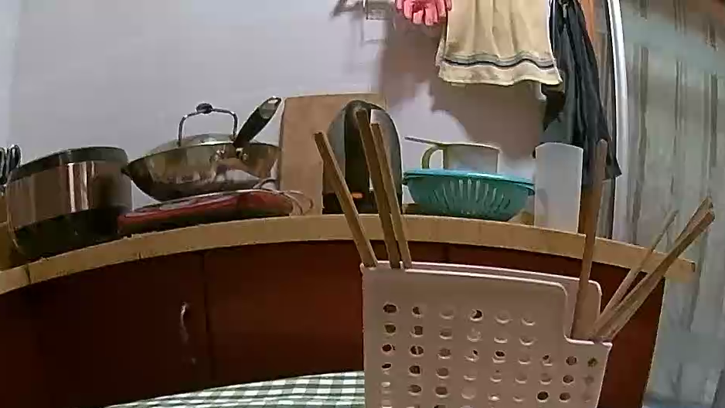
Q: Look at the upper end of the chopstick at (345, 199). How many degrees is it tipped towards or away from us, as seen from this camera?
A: 11 degrees towards
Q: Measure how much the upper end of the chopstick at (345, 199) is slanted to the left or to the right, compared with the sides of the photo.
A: 21 degrees left
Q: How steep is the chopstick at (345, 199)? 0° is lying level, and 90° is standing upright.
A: 66 degrees
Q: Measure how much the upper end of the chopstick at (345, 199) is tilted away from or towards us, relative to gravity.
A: 14 degrees towards
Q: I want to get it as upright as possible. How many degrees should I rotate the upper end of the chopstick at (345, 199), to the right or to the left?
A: Turn it 20 degrees right
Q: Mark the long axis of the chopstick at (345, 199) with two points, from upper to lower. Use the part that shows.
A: (317, 131) and (371, 268)
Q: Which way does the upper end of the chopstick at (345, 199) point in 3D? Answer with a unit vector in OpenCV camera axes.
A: [-0.32, -0.93, -0.20]
